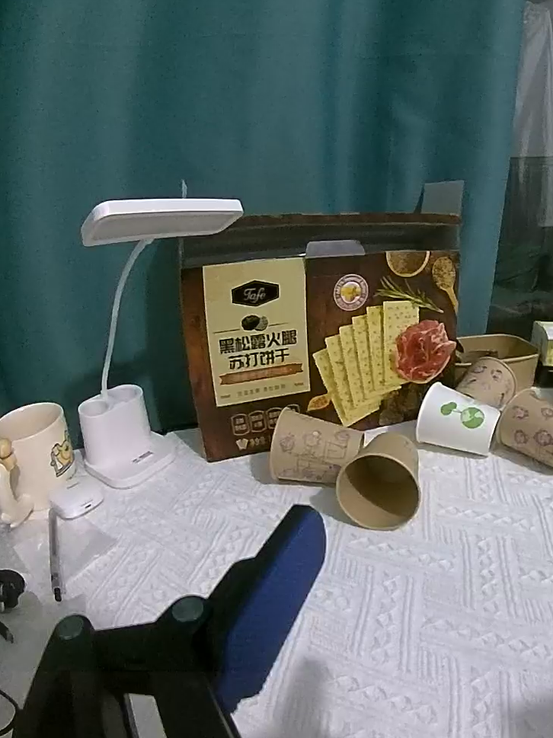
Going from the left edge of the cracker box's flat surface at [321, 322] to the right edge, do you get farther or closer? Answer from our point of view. Farther.
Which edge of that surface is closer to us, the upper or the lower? The upper edge.
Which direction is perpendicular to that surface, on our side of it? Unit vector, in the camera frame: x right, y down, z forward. (0.20, 0.29, -0.93)
